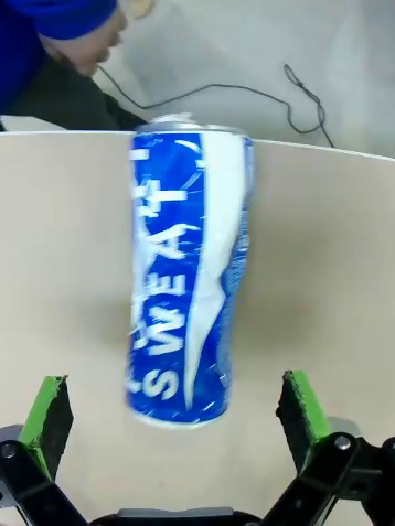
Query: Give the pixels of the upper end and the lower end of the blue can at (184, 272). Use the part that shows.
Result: (192, 120) and (173, 425)
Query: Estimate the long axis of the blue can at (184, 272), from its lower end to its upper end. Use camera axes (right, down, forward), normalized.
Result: x=0.07, y=-0.97, z=-0.22
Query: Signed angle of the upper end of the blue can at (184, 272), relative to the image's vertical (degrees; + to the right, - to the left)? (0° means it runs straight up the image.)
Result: 4
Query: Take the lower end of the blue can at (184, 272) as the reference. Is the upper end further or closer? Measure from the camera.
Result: closer
